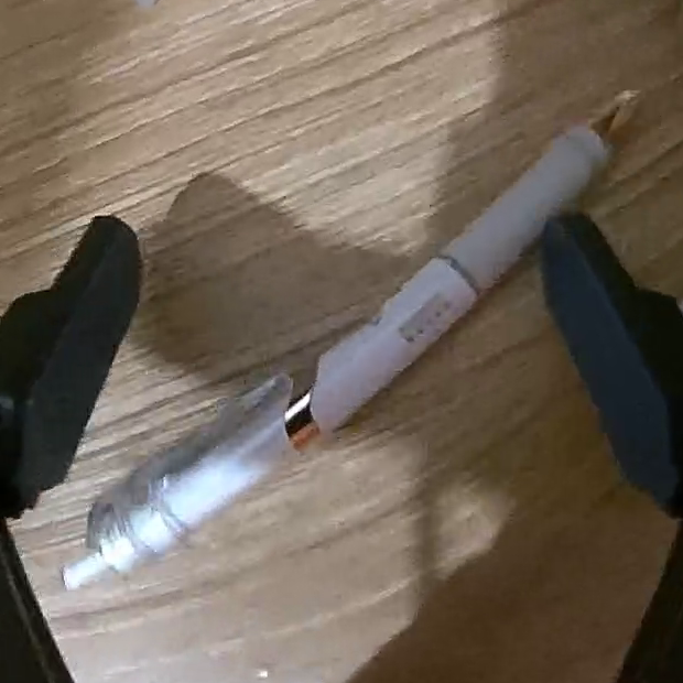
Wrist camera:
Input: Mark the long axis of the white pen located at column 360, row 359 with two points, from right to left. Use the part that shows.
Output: column 635, row 101 and column 55, row 572
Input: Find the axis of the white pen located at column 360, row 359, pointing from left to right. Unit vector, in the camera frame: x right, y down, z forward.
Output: (0.77, -0.64, 0.09)
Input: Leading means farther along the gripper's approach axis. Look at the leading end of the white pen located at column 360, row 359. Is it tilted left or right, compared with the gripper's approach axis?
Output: Right.
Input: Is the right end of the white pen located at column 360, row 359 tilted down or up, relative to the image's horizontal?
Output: Up.
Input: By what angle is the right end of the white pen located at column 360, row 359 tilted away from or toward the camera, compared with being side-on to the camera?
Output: 7° away.
